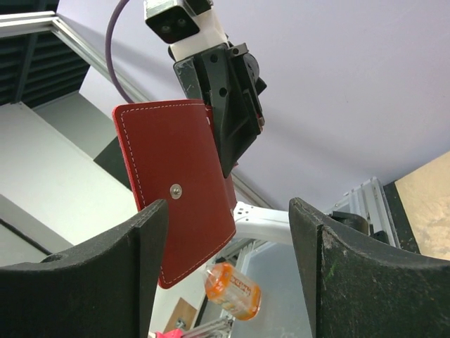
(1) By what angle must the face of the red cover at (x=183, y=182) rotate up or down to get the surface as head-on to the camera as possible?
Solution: Turn it down by 8°
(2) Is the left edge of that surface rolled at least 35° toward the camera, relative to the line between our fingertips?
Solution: Yes
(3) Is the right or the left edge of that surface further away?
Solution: Right
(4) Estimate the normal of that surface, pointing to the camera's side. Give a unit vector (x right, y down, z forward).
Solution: x=0.81, y=-0.12, z=-0.58
